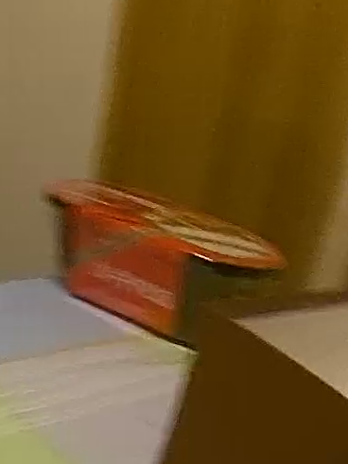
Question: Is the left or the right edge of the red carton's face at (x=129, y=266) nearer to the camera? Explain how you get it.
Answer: Normal (right, down, forward): [-0.48, 0.34, -0.81]
Result: Right.

